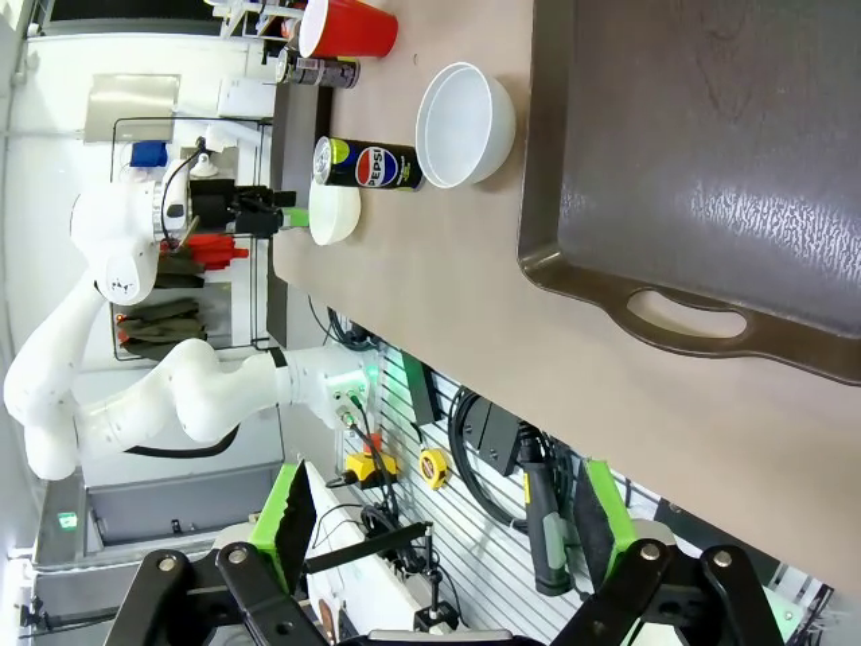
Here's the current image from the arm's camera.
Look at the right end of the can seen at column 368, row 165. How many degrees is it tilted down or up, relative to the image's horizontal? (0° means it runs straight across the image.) Down by 6°
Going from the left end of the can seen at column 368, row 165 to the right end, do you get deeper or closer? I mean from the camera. Deeper
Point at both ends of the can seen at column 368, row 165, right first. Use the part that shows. column 423, row 171 and column 313, row 160
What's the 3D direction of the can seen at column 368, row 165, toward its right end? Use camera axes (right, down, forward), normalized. (0.85, -0.05, 0.53)
